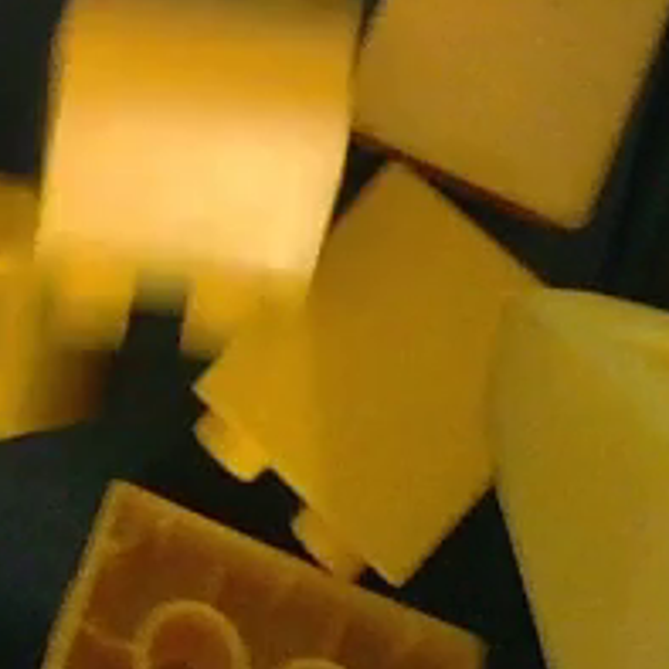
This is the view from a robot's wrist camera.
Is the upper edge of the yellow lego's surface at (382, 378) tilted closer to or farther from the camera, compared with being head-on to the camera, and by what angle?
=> 7 degrees closer
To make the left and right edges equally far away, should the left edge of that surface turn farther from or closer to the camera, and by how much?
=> turn it 2 degrees closer to the camera
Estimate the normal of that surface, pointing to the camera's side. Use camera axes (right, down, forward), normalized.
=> (-0.07, 0.09, -0.99)
